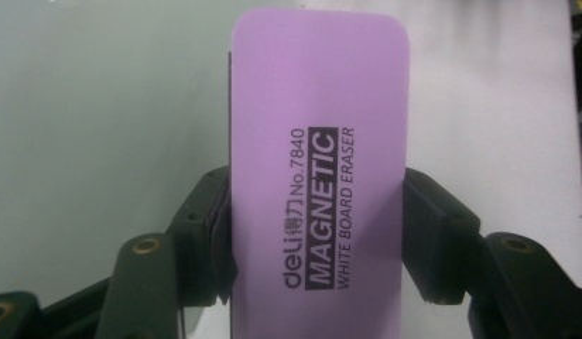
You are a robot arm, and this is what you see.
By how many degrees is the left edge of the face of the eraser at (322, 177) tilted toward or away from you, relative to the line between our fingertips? 4° toward
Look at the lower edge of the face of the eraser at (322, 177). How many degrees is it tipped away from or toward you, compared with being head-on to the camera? 3° away
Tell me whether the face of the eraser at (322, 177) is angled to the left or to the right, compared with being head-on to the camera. right
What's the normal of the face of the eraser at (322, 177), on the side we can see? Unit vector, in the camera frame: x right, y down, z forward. x=0.10, y=0.03, z=-0.99
